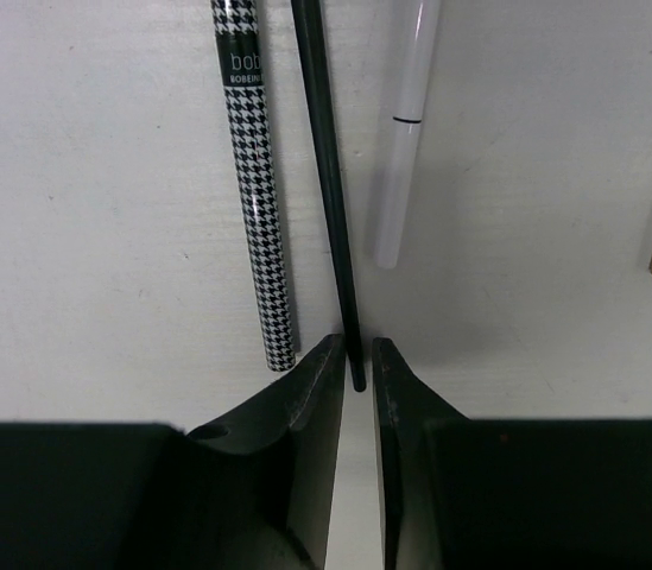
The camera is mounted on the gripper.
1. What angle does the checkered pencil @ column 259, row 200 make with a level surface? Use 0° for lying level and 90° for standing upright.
1 degree
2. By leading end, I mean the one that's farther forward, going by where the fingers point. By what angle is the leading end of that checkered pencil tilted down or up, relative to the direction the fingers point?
71 degrees up
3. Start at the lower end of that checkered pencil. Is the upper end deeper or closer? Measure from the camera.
closer
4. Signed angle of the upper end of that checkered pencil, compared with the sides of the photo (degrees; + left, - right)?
7
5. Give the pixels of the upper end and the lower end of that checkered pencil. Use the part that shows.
column 233, row 0 and column 282, row 371
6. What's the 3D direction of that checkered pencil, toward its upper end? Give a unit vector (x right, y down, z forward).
[-0.05, -0.86, -0.50]
